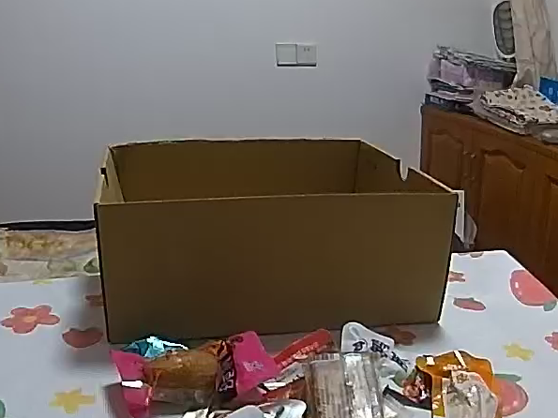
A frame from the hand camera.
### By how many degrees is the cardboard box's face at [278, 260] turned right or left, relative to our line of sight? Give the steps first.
Normal (right, down, forward): [0.24, 0.33, -0.91]
Result: right by 15 degrees

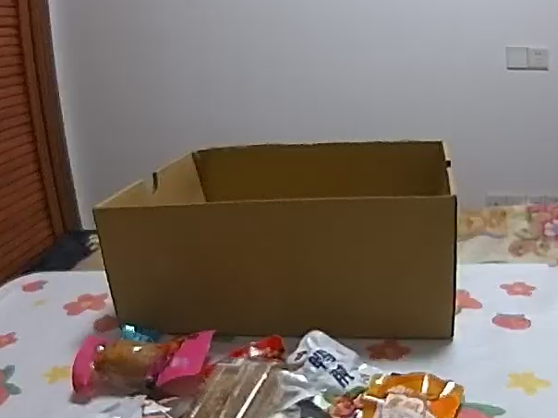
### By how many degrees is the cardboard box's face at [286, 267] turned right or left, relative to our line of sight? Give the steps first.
Normal (right, down, forward): [-0.22, 0.33, -0.92]
Result: left by 13 degrees

